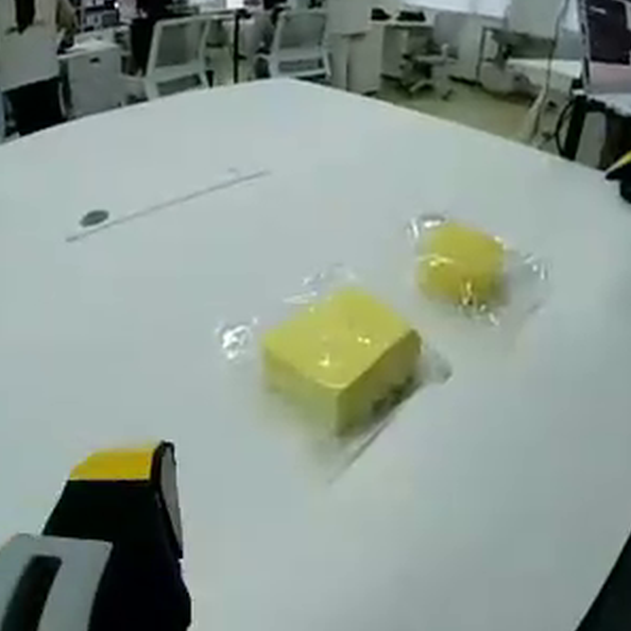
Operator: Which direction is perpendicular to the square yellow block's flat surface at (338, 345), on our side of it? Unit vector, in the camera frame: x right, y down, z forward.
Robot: (-0.06, -0.77, -0.64)
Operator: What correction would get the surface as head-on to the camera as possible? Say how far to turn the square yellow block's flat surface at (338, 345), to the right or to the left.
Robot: Turn it to the right by 3°.
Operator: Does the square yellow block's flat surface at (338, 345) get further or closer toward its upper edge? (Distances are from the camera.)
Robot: Further.
